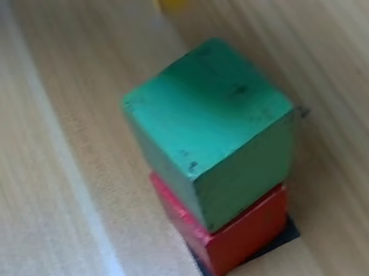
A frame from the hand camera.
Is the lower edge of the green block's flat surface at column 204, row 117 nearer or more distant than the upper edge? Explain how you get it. Normal (right, down, forward): (-0.21, -0.60, -0.77)
Result: nearer
